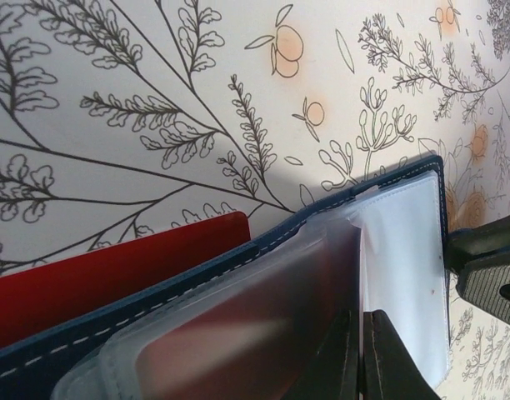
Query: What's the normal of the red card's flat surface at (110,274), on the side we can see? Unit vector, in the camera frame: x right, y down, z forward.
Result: [0.52, 0.14, -0.84]
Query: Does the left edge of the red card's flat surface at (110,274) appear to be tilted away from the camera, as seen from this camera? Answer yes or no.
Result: No
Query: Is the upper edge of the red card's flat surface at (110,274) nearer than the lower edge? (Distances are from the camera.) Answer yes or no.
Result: Yes
